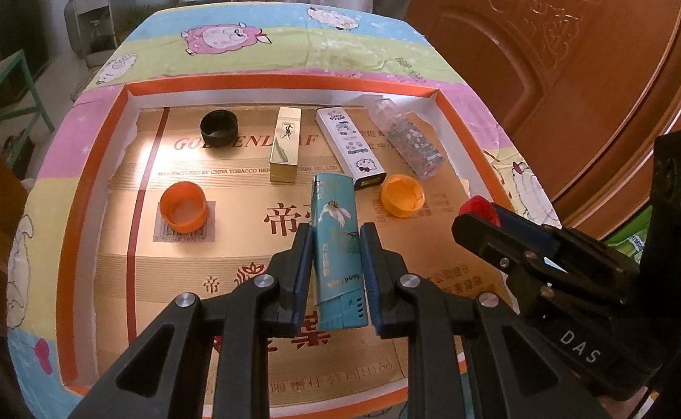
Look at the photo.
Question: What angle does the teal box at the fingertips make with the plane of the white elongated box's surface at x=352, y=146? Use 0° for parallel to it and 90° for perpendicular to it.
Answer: 3 degrees.

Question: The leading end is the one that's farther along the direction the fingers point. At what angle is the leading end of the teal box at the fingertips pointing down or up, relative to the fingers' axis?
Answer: 37 degrees up.

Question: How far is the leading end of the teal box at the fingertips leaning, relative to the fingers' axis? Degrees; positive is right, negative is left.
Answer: -4

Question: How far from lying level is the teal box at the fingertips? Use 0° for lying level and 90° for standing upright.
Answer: 2 degrees.

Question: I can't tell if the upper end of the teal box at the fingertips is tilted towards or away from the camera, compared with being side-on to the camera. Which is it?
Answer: Away.

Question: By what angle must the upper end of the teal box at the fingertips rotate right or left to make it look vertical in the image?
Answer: Turn it 4 degrees right.

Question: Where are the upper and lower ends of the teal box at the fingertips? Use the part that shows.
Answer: x=331, y=172 and x=342, y=329

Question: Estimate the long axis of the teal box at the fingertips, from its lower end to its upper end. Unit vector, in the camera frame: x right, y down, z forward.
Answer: (-0.07, -0.88, 0.47)

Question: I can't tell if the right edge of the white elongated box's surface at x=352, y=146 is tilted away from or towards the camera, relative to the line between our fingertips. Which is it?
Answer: Away.

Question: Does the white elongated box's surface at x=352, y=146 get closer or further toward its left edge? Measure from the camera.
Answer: Closer.

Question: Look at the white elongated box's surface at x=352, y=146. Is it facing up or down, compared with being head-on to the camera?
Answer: Up.

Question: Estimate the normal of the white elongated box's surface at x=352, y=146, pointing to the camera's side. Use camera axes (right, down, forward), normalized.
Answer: (0.18, -0.51, -0.84)

